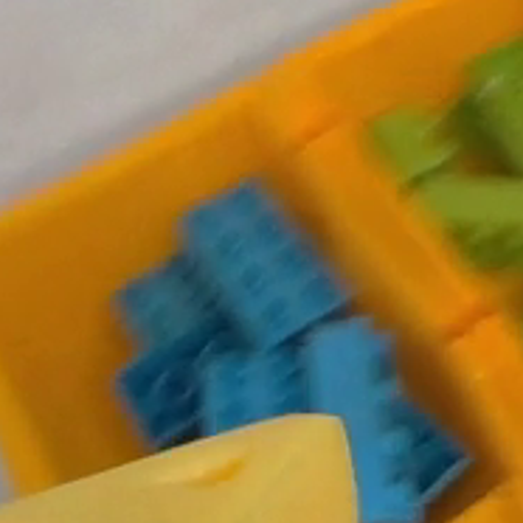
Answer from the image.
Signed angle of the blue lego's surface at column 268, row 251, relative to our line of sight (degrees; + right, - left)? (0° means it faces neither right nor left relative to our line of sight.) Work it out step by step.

Normal (right, down, forward): x=-0.23, y=-0.49, z=-0.84
Result: -15

